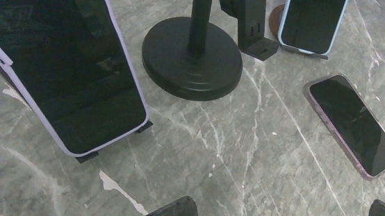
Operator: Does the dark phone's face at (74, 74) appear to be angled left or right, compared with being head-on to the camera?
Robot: right
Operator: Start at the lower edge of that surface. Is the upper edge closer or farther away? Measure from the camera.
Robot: closer
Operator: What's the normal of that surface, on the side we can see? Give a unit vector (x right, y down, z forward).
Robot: (0.58, 0.40, -0.71)
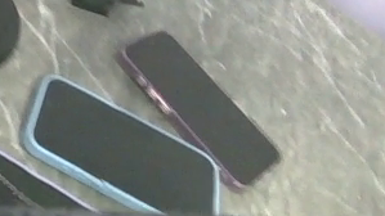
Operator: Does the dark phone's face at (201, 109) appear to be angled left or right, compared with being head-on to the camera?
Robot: right
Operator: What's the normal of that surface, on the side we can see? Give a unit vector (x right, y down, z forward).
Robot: (0.60, -0.53, -0.60)
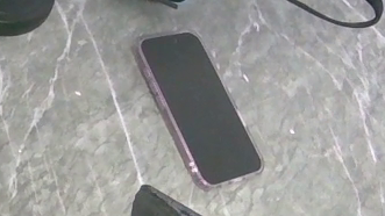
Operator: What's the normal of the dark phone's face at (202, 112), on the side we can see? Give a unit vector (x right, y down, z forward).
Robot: (0.54, -0.42, -0.73)
